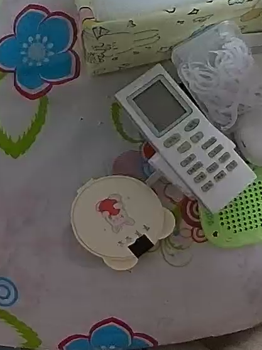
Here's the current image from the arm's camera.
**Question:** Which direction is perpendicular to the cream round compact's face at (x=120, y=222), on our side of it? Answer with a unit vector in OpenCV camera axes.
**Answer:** x=0.05, y=-0.08, z=-1.00

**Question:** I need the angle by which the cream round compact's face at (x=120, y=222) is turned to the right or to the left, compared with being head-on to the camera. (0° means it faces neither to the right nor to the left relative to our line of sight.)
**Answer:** 2° right

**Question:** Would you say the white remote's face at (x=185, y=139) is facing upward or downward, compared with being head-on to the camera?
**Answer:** Up

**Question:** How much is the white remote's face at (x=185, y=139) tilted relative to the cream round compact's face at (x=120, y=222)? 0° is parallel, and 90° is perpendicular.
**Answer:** 2°

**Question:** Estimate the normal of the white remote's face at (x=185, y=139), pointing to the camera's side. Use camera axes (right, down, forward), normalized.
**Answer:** x=0.03, y=-0.07, z=-1.00

